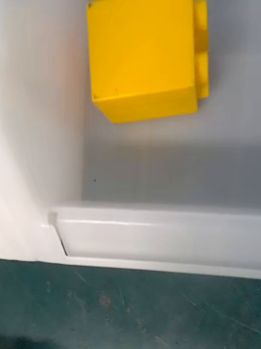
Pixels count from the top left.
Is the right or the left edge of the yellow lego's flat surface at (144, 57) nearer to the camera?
the right edge
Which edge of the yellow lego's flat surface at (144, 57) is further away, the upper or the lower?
the upper edge
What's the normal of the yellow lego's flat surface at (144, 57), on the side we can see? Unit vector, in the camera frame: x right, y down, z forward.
(-0.19, -0.13, -0.97)
